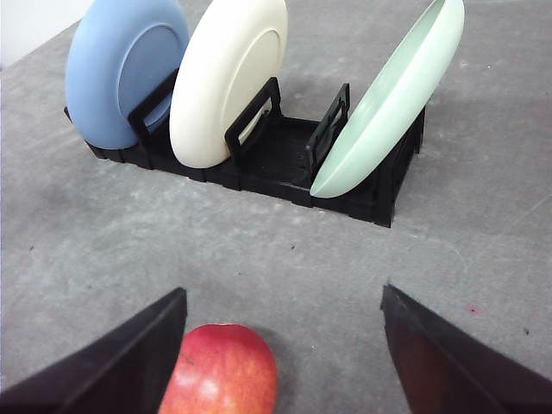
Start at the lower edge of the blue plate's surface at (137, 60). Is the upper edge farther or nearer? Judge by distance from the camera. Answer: Nearer.
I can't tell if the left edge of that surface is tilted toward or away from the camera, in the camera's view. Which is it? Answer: Toward the camera.
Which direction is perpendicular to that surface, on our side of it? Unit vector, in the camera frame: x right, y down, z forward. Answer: [0.87, 0.45, -0.19]
